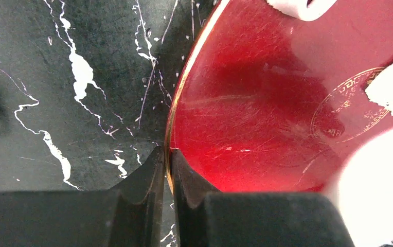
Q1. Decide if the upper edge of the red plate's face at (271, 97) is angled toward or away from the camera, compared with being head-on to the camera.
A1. Toward the camera.

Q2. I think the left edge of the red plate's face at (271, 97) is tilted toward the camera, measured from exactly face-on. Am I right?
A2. Yep.

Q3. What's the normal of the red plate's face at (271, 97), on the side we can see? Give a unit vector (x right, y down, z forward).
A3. (0.26, 0.58, -0.77)

